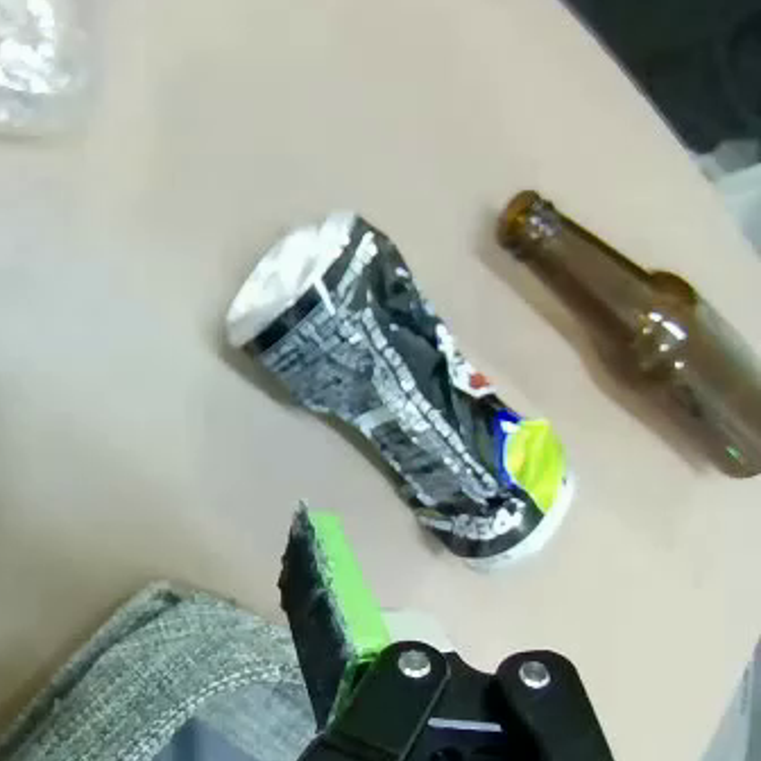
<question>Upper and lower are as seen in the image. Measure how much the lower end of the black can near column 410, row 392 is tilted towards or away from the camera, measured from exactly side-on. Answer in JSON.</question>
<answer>{"direction": "away", "degrees": 30}</answer>
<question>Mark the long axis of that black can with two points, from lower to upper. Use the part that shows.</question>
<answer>column 540, row 546 and column 271, row 244</answer>
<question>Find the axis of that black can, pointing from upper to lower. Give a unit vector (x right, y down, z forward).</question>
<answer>[0.62, 0.65, 0.44]</answer>
